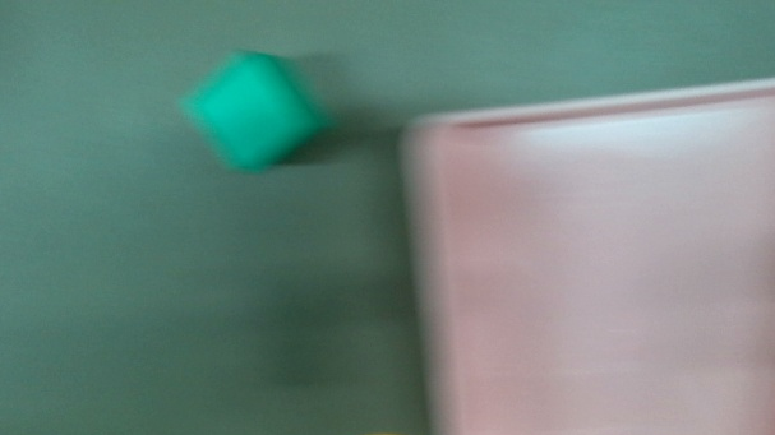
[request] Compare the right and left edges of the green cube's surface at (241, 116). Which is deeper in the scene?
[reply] The left edge
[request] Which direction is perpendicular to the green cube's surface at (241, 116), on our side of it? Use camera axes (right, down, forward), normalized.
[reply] [-0.16, 0.26, -0.95]
